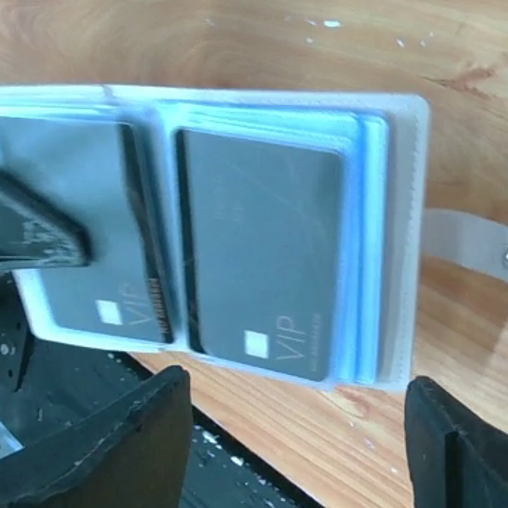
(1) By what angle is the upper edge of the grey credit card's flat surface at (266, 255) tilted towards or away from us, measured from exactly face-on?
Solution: towards us by 26°
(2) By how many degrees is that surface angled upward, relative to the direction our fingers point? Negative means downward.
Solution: 20
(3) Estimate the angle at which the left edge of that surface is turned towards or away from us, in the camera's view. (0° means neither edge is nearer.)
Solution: away from us by 23°
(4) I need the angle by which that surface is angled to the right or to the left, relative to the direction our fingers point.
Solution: to the left by 17°
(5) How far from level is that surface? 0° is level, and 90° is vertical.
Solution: 30°
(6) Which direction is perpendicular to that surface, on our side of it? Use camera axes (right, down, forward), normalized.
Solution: x=-0.37, y=0.41, z=-0.84
